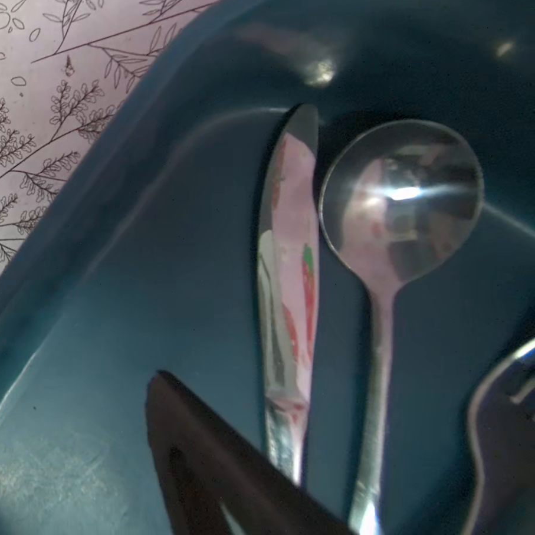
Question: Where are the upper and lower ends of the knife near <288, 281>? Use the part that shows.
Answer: <292, 105> and <282, 478>

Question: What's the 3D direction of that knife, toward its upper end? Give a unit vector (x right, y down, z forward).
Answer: x=0.08, y=-0.99, z=-0.10

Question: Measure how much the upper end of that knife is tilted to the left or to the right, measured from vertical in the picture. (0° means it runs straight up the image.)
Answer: 1° to the right

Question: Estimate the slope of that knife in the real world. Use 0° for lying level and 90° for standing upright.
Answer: 3°

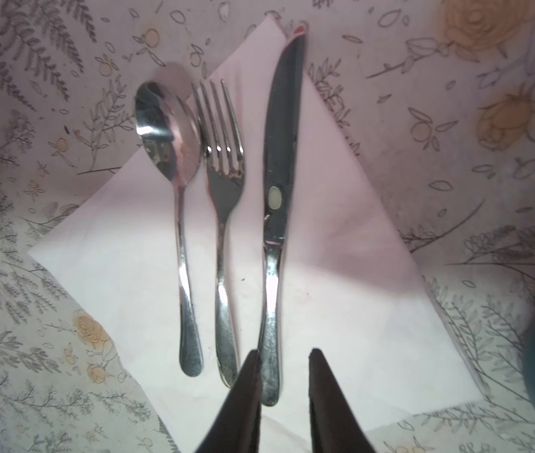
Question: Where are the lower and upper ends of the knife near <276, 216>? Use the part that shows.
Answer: <264, 405> and <289, 24>

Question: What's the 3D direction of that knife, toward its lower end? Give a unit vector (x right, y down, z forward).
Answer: x=-0.06, y=0.96, z=0.28

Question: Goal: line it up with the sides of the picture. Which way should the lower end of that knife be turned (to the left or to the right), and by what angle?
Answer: turn it 4° to the right

